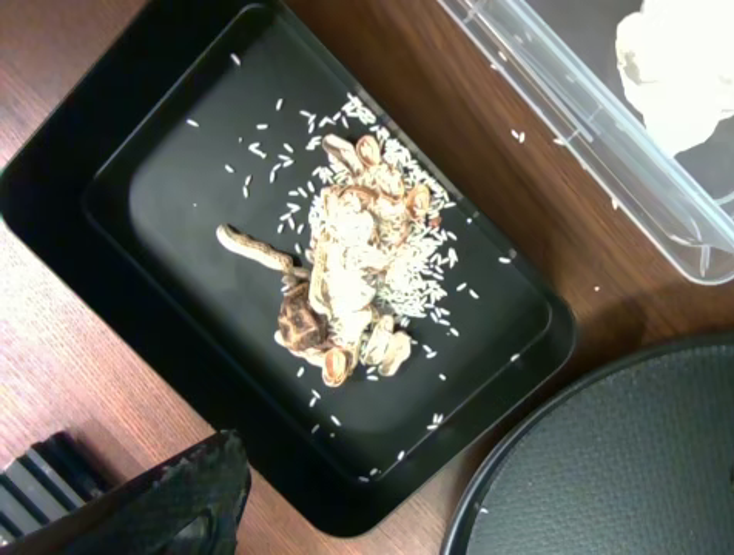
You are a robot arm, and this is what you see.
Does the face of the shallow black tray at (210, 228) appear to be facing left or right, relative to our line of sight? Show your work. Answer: Normal (right, down, forward): [-0.29, 0.12, -0.95]
Result: Left.
